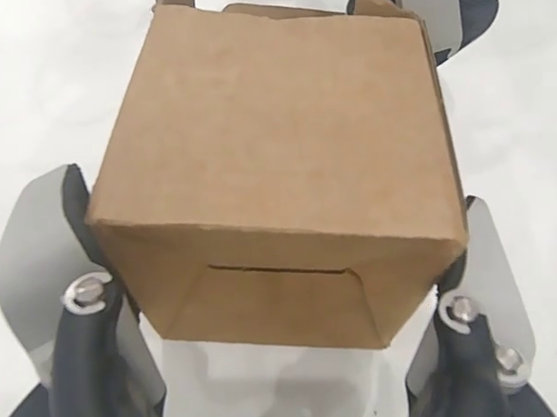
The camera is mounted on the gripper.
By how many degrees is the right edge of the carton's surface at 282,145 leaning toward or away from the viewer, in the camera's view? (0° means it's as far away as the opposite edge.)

Away by 2 degrees.

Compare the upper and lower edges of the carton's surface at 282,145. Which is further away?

Upper.

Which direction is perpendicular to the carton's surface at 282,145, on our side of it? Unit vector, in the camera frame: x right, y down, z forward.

(0.02, -0.52, -0.85)

